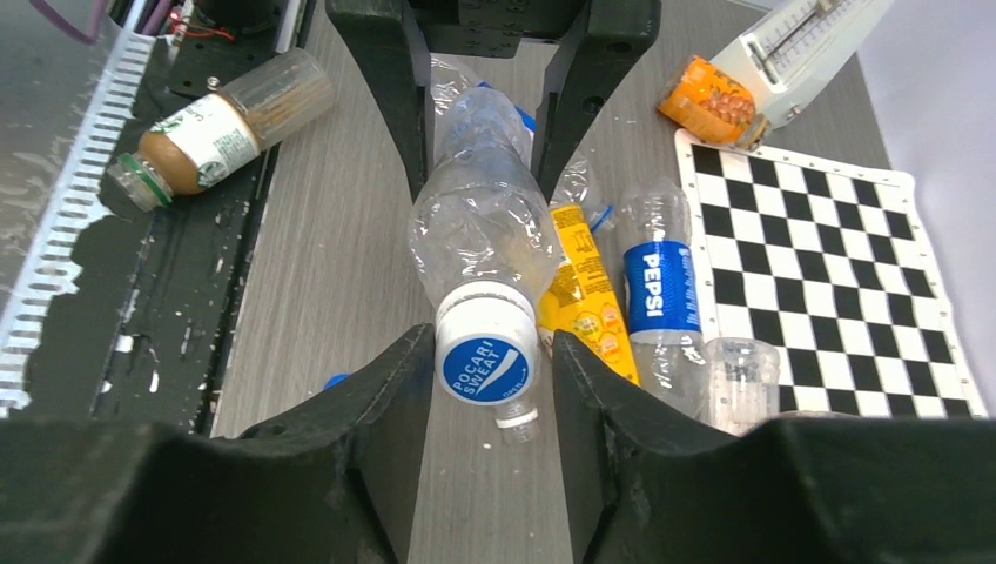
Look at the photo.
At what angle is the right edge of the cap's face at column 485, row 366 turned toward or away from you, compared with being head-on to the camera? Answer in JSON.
{"direction": "toward", "degrees": 1}
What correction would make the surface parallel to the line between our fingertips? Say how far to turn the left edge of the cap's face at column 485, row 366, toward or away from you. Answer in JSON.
{"turn": "away", "degrees": 1}
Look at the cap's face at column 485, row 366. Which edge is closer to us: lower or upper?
the upper edge
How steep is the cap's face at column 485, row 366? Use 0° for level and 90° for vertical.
56 degrees
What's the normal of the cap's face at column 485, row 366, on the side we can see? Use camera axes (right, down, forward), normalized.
(0.01, 0.55, -0.84)
